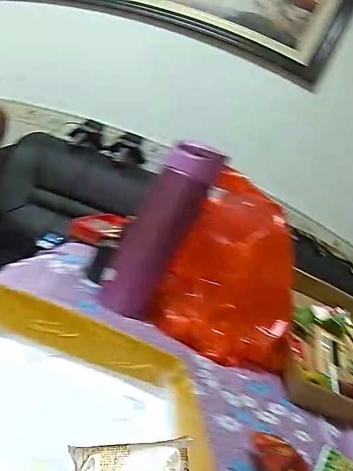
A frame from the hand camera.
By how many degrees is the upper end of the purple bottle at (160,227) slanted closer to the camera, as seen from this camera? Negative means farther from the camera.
1
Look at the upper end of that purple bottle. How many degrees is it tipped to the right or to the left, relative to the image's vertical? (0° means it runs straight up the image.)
28 degrees to the right
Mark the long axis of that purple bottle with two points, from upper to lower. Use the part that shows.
(205,145) and (117,312)
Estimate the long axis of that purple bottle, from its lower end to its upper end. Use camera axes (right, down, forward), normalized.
(0.46, -0.89, -0.01)
